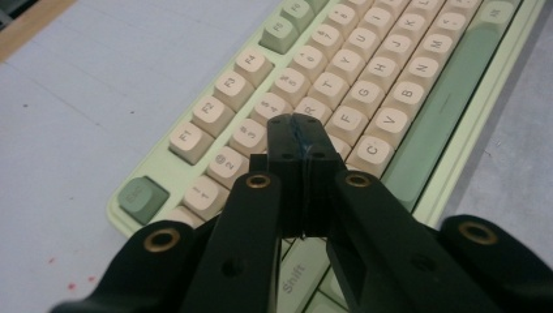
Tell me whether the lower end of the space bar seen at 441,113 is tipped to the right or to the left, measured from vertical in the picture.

left

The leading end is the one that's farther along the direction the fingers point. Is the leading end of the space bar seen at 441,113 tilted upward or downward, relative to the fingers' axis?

up

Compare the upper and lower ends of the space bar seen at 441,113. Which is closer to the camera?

lower

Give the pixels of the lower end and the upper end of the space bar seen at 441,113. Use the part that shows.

394,202 and 500,0

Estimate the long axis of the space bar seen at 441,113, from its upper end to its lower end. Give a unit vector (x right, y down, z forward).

(-0.55, 0.79, -0.28)

